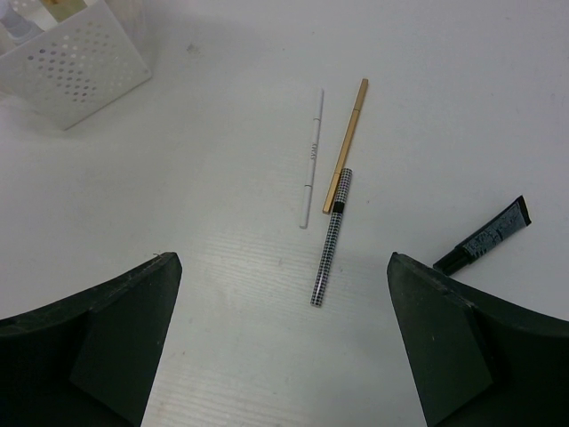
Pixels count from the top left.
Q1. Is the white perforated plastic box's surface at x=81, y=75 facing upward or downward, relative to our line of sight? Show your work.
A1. Normal (right, down, forward): x=0.56, y=0.77, z=-0.30
Result: Downward

